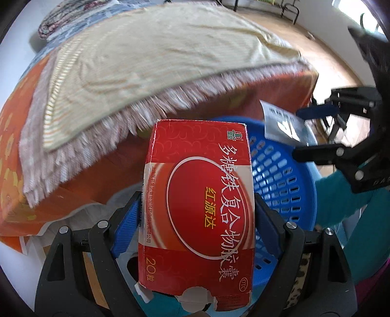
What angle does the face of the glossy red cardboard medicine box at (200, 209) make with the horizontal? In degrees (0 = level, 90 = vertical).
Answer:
7°
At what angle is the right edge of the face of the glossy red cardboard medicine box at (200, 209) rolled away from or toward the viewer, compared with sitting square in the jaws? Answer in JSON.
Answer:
{"direction": "toward", "degrees": 1}
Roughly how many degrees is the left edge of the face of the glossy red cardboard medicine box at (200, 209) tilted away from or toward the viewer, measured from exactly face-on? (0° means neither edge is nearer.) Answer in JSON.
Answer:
{"direction": "toward", "degrees": 2}
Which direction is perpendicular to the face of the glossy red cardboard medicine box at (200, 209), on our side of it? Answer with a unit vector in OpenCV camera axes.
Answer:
[0.00, -0.41, -0.91]
